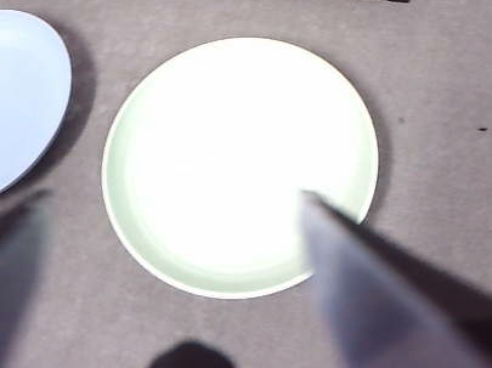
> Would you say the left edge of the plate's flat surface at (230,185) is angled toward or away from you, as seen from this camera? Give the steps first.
Normal (right, down, forward): (-0.16, -0.33, -0.93)
Result: Away.
